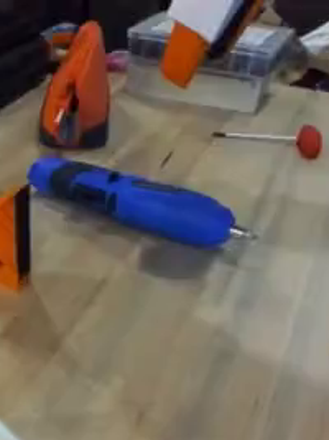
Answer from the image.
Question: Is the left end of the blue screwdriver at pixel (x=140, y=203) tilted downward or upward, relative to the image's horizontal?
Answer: up

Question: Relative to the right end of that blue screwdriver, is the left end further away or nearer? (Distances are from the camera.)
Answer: further away

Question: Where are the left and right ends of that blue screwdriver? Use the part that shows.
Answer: (x=30, y=167) and (x=254, y=239)

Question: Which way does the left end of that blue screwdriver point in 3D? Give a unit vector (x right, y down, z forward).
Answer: (-0.88, -0.30, 0.36)

